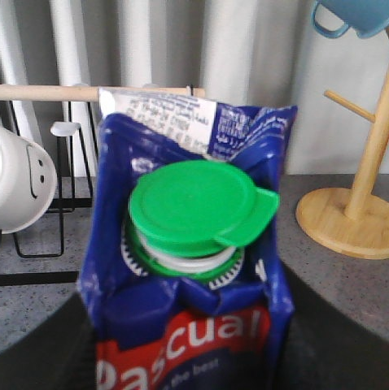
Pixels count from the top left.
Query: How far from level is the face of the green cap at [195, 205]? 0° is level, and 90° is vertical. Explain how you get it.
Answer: Normal (right, down, forward): [-0.03, -0.70, -0.71]
Up: [0.03, -0.83, -0.55]
Result: 13 degrees
